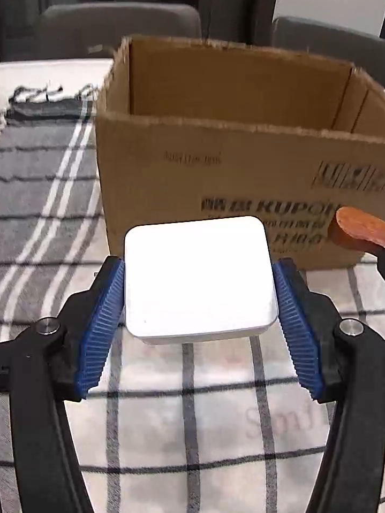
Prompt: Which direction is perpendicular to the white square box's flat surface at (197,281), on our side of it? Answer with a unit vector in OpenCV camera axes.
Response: x=-0.01, y=-0.33, z=-0.94

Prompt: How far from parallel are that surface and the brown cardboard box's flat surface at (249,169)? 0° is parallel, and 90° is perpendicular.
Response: 75 degrees.

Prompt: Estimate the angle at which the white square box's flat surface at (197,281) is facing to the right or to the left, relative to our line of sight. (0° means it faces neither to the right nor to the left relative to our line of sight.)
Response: 0 degrees.

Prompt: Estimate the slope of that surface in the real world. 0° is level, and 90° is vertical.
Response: 17 degrees.

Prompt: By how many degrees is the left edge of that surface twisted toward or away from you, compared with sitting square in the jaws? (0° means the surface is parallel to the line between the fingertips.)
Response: 1 degree away.

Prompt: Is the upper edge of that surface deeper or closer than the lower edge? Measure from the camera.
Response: Deeper.

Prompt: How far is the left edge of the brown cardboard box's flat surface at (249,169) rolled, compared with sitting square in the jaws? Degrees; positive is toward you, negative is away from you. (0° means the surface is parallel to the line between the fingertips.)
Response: 1

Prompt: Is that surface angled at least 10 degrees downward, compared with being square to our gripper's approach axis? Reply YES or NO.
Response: YES

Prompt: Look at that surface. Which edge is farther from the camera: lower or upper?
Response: Lower.

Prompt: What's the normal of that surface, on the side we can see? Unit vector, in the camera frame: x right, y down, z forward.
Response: x=0.02, y=0.82, z=-0.57

